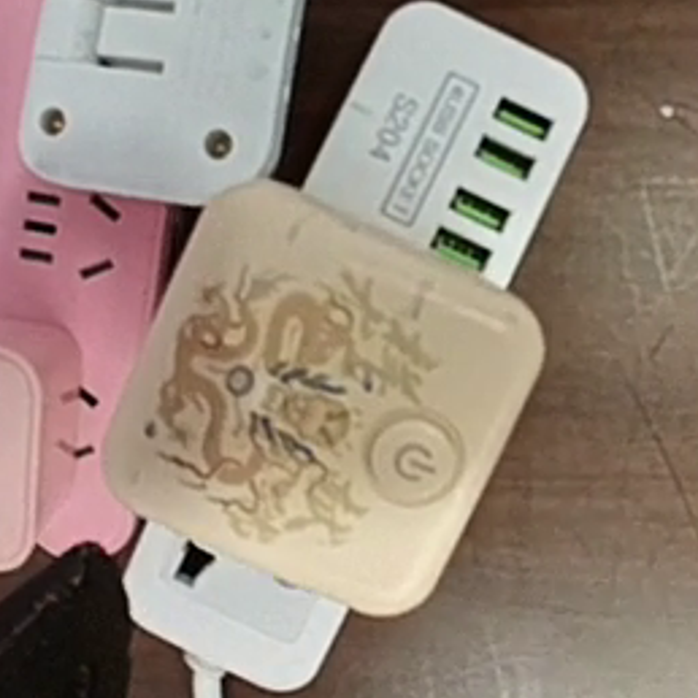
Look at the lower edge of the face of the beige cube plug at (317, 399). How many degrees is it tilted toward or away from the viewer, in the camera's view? 13° away
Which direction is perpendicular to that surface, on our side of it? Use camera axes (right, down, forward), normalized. [0.00, 0.17, -0.99]
